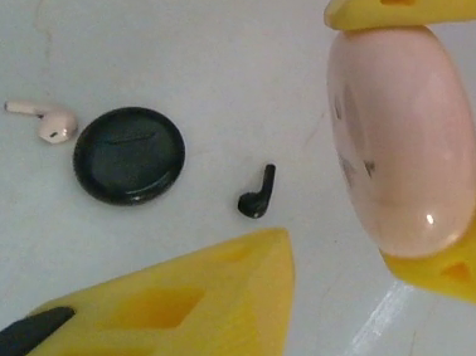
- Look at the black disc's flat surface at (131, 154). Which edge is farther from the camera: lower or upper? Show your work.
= Normal (right, down, forward): [0.24, -0.14, -0.96]
Result: Upper.
